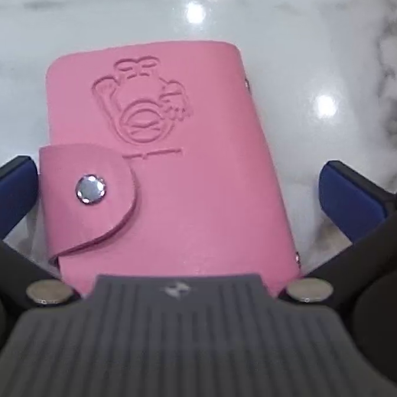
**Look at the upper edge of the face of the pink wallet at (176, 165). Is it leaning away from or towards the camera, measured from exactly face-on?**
Away

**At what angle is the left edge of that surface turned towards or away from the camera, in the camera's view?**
Towards by 1 degree

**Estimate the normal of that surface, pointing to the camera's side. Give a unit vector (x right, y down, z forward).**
x=0.06, y=-0.27, z=-0.96

